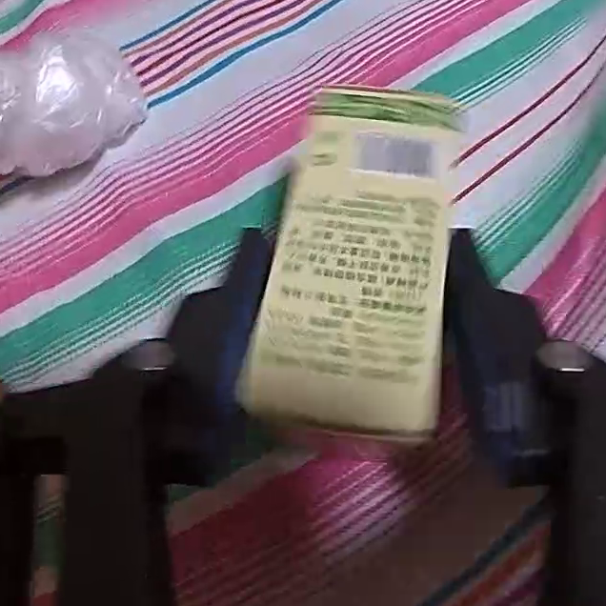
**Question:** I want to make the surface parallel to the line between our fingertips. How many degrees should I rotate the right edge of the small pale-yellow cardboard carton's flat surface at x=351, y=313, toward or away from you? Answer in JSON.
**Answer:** {"turn": "away", "degrees": 1}

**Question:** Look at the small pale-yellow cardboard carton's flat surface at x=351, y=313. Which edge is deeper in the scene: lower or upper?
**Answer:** upper

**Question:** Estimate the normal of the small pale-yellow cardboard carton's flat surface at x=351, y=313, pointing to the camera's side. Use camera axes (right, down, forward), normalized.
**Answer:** [-0.09, -0.35, -0.93]

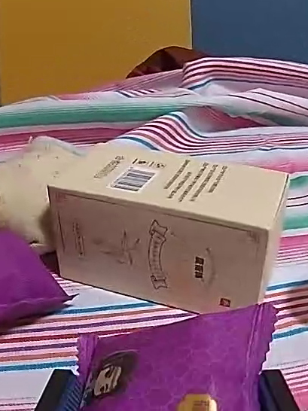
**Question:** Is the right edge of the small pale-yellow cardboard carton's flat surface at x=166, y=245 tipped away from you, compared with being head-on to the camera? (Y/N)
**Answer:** N

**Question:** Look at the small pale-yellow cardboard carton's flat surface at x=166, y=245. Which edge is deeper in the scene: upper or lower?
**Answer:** lower

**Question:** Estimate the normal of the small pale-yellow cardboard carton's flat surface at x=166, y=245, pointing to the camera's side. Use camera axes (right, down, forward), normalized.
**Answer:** [-0.36, 0.45, -0.82]

